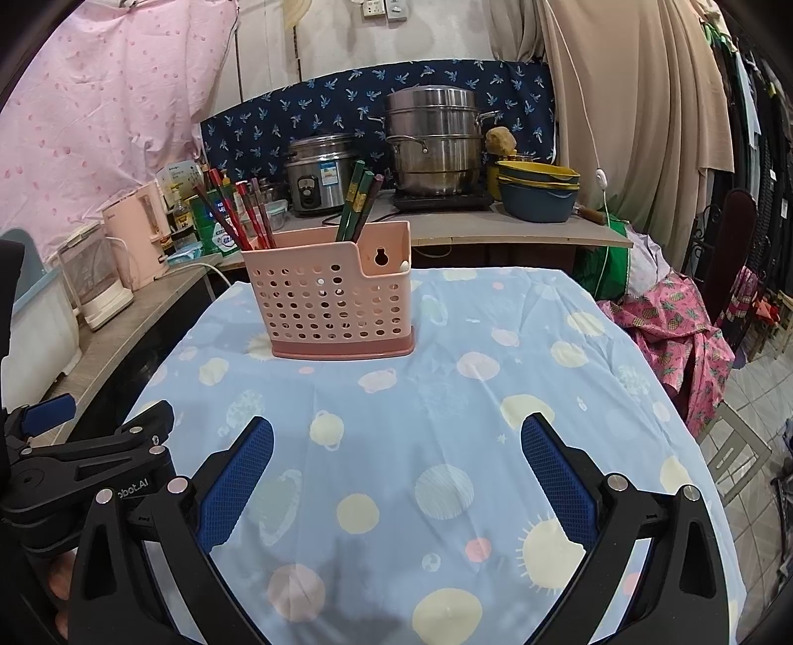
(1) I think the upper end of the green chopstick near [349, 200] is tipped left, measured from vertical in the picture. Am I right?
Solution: no
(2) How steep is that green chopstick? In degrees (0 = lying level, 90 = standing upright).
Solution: 67 deg
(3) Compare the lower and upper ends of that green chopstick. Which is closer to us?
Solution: upper
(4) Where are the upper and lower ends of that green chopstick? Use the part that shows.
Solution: [362, 159] and [338, 241]
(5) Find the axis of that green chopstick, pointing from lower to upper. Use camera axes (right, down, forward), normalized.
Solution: (0.31, -0.72, -0.62)
